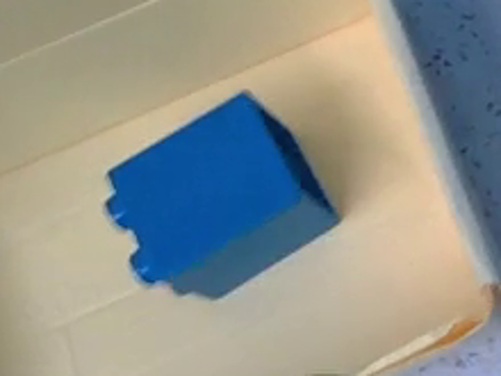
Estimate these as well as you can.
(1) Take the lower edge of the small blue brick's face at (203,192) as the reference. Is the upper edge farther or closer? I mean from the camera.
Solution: farther
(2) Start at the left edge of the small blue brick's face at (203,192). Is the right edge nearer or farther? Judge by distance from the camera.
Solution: nearer
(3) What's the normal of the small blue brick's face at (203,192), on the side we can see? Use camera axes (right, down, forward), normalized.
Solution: (-0.37, -0.23, -0.90)
